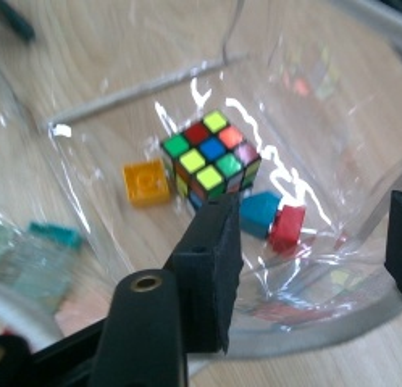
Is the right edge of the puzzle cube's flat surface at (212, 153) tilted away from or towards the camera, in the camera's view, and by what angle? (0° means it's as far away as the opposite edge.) away by 2 degrees
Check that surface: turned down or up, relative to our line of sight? up
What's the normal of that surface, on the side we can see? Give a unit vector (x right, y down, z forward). [-0.01, -0.43, -0.90]
